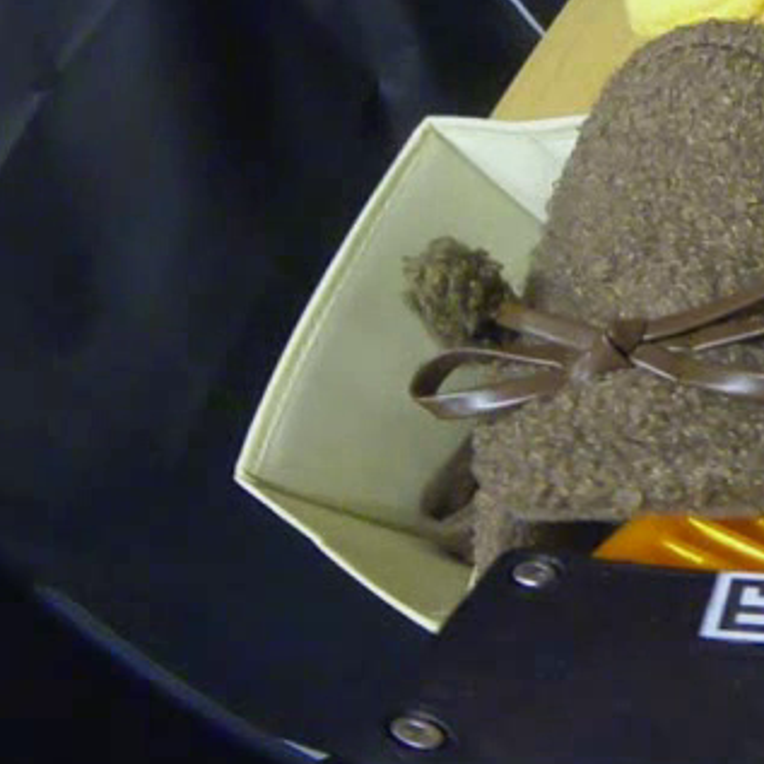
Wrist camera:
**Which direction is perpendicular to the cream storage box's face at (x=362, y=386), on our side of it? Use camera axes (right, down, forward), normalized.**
(0.33, 0.34, -0.88)

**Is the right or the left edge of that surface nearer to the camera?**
Left

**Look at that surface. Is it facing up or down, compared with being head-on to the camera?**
Down

